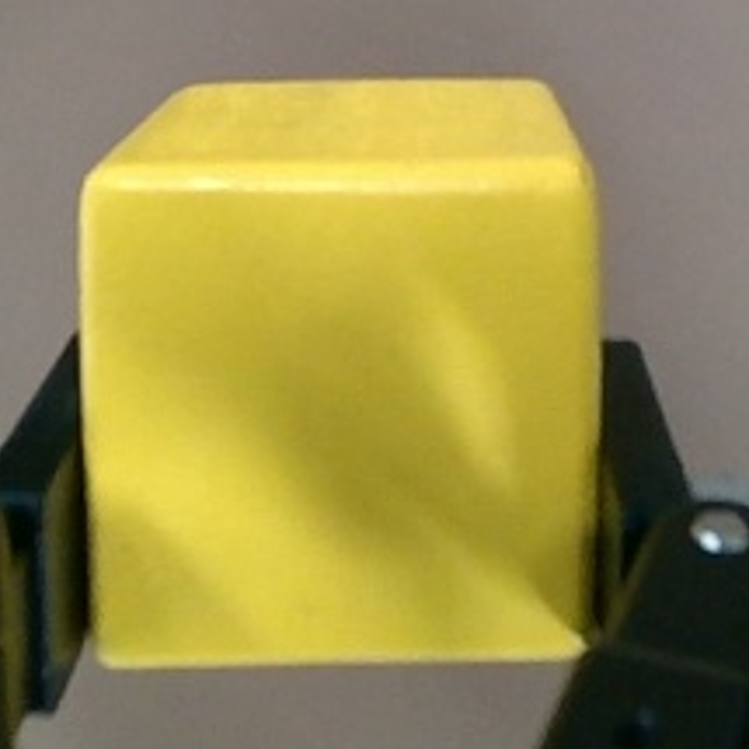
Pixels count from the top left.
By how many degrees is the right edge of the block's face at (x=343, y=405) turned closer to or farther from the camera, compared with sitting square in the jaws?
3° farther from the camera
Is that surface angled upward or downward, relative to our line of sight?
downward
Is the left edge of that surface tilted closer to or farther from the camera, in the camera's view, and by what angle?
1° farther from the camera
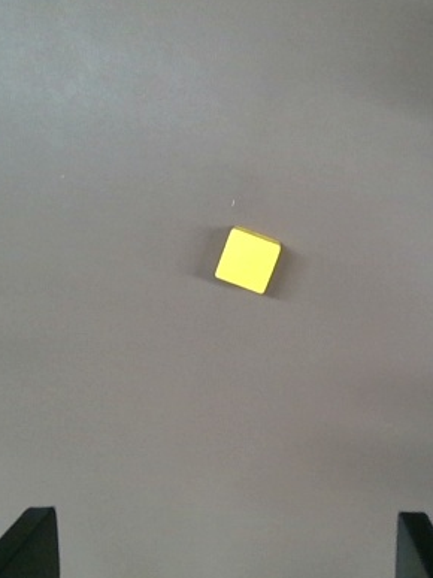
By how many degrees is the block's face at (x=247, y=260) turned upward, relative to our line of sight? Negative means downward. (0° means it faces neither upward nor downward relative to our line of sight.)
-8
